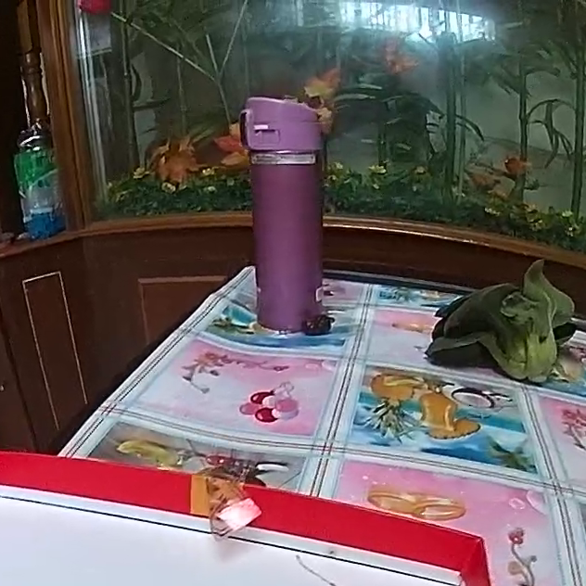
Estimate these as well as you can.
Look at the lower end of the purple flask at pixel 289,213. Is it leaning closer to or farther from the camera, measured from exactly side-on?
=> farther
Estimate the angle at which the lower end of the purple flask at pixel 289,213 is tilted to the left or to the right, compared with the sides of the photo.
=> 2° right
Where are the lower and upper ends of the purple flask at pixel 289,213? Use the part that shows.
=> 292,331 and 284,97
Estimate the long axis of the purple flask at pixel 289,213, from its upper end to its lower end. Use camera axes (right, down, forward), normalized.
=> (0.00, 0.96, 0.28)
